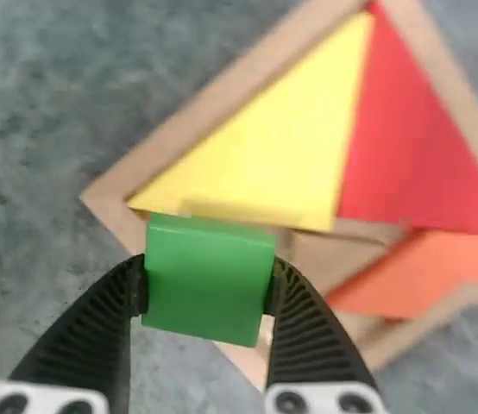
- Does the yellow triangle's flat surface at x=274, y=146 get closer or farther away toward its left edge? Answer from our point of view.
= closer
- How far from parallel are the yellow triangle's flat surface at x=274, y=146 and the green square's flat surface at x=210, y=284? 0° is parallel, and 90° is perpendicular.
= 7°
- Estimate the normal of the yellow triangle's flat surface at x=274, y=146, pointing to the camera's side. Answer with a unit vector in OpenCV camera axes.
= [0.08, 0.23, -0.97]
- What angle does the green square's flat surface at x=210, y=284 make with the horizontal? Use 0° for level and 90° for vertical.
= 8°
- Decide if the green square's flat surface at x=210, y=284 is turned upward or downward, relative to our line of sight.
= down
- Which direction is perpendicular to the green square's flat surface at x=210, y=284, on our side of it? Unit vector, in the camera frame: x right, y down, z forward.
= [-0.02, 0.28, -0.96]
